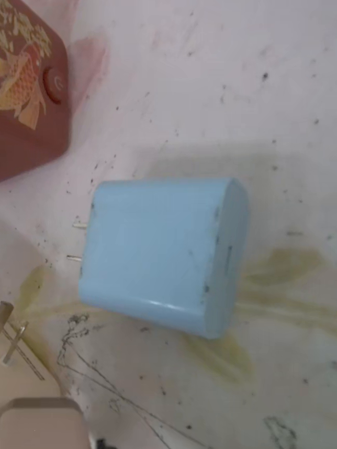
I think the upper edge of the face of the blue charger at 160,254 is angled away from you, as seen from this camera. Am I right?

Yes

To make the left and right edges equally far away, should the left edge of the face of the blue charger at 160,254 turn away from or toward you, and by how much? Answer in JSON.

{"turn": "toward", "degrees": 24}

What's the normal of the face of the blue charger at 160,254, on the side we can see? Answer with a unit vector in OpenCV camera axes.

[-0.38, -0.20, -0.90]

